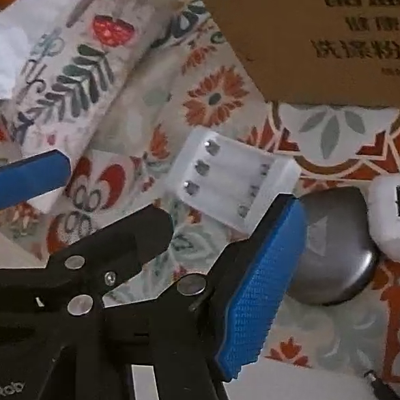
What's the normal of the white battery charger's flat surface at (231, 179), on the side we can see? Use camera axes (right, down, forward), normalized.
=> x=-0.61, y=-0.33, z=-0.73
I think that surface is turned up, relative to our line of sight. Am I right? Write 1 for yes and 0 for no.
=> 1
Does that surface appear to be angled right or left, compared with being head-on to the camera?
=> left
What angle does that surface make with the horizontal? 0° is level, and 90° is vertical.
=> 5 degrees
